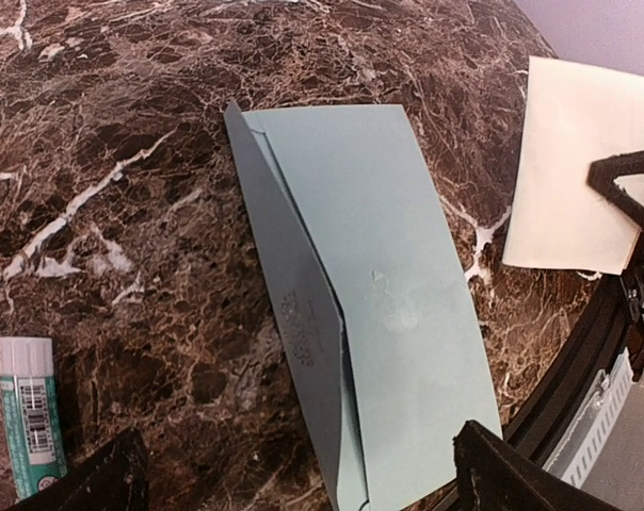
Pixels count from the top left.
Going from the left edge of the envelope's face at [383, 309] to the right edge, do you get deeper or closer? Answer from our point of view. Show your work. Normal (right, down, forward): [0.40, -0.25, -0.88]
Result: Deeper
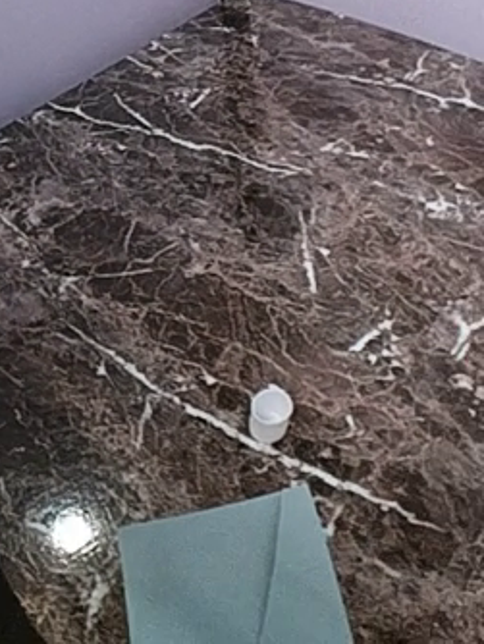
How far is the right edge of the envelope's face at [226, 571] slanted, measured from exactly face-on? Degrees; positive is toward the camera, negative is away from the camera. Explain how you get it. Normal (right, down, forward): [0.05, -0.66, -0.75]
Result: -6
